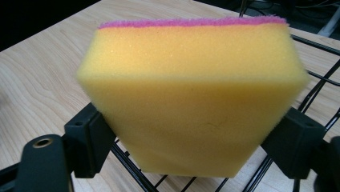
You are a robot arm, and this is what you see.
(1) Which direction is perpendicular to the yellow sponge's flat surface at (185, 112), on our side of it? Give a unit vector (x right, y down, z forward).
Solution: (-0.10, 0.77, -0.63)
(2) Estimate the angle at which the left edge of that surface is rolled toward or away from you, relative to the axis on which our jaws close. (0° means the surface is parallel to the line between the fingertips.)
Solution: 6° away.
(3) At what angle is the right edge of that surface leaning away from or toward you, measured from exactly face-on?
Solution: 5° toward.
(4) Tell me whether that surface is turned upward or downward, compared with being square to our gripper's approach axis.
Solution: Down.
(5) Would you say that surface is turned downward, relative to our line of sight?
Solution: Yep.
